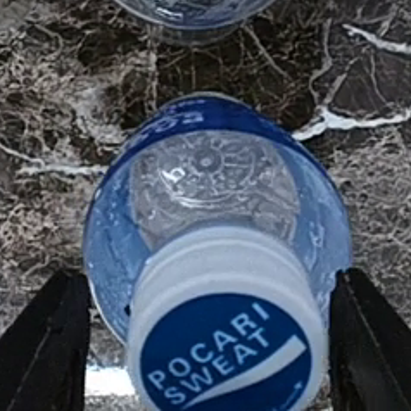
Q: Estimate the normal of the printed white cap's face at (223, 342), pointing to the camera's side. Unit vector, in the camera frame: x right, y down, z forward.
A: (0.02, 0.22, -0.98)
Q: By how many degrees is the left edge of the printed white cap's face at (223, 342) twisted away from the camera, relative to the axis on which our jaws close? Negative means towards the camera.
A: -2
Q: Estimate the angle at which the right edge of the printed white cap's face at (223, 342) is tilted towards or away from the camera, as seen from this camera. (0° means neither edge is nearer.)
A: 3° away
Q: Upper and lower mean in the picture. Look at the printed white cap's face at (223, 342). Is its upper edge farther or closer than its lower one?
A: closer
